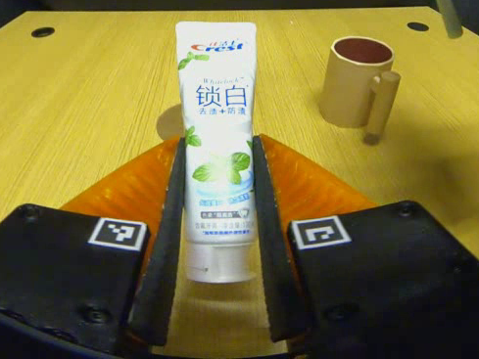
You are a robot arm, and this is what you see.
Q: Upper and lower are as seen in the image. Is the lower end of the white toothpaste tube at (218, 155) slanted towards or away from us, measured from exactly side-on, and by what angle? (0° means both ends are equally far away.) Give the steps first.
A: Ends: lower (221, 284); upper (216, 21)
Axis, upper to lower (right, down, forward): [0.02, 0.99, 0.16]
Result: 5 degrees away.
